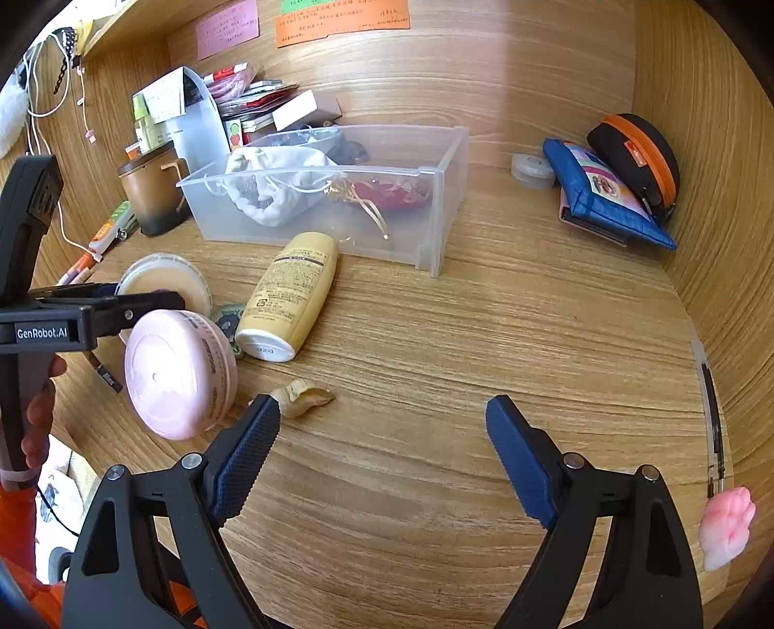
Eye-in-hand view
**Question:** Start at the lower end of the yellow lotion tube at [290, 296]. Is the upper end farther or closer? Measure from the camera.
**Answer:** farther

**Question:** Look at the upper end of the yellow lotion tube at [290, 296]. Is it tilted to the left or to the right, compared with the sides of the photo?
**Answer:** right

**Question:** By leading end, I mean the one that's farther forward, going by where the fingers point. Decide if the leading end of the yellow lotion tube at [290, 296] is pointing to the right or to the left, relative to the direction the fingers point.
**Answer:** right

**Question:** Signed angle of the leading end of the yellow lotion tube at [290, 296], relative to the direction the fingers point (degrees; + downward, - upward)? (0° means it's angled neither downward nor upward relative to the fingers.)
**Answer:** -34

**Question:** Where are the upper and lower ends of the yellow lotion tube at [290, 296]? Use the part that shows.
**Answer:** [323, 232] and [261, 361]

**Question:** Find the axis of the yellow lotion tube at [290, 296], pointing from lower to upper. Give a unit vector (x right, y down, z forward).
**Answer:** (0.12, -0.73, 0.68)

